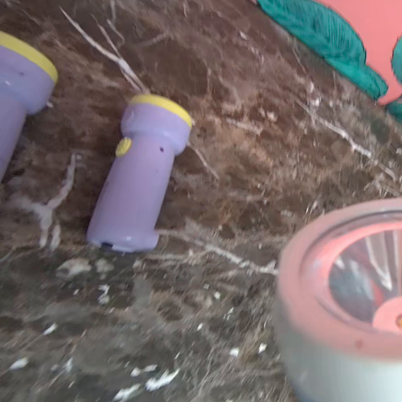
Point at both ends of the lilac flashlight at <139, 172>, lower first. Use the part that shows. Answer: <115, 251> and <162, 96>
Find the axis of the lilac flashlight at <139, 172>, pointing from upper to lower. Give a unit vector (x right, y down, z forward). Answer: (-0.19, 0.93, -0.32)
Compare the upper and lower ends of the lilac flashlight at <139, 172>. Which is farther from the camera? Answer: the upper end
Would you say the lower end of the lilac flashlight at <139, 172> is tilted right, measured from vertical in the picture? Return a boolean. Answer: false
